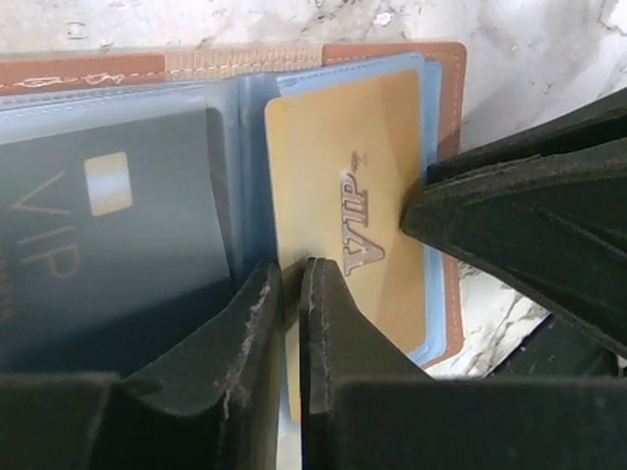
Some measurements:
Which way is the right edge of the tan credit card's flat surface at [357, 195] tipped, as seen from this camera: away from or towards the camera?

Away from the camera.

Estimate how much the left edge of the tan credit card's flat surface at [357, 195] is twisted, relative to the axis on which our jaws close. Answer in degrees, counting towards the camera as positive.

41

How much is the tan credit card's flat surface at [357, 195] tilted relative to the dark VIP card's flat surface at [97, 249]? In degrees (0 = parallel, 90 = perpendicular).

1 degree.

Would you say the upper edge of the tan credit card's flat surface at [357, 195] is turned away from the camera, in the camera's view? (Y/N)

N

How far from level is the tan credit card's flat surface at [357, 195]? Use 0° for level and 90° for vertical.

2 degrees.

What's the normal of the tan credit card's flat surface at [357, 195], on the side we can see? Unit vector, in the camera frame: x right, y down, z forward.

(0.65, 0.20, -0.73)

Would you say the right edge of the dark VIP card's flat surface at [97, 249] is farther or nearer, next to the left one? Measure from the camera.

Farther.

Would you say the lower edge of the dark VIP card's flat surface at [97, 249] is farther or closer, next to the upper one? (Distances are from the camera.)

Farther.

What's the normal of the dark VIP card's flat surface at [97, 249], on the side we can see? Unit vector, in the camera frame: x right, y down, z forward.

(0.65, 0.22, -0.72)

